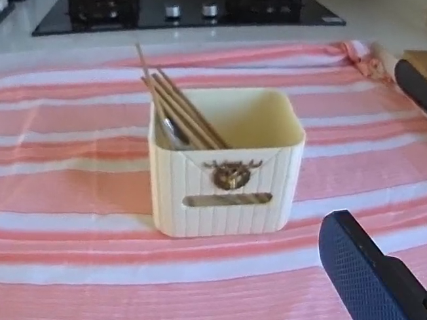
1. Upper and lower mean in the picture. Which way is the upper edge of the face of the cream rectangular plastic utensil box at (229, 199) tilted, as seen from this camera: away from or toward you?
toward
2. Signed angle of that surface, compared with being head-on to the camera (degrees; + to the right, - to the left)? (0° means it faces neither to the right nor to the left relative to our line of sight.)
9
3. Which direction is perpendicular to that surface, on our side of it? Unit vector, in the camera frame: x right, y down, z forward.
x=0.08, y=0.62, z=-0.78
